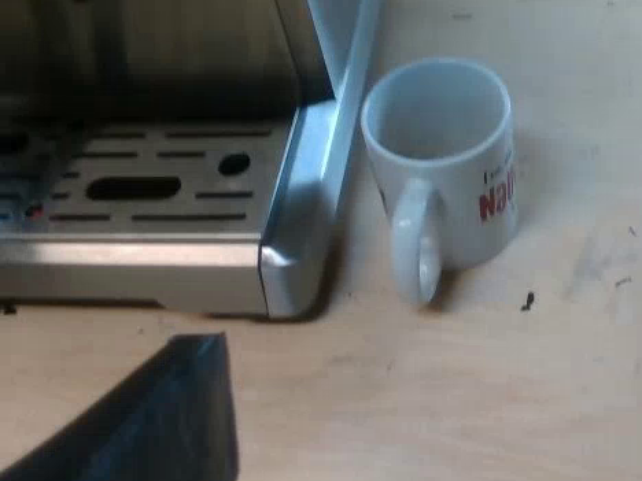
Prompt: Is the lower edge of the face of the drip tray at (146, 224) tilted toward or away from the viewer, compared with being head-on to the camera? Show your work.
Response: Normal (right, down, forward): x=-0.22, y=-0.59, z=-0.77
Result: toward

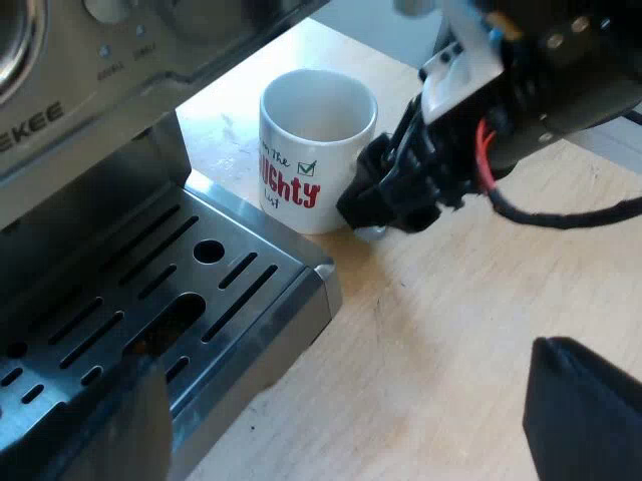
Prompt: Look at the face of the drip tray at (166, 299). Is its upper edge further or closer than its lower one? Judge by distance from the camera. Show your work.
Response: Normal (right, down, forward): x=0.08, y=-0.62, z=-0.78
Result: further

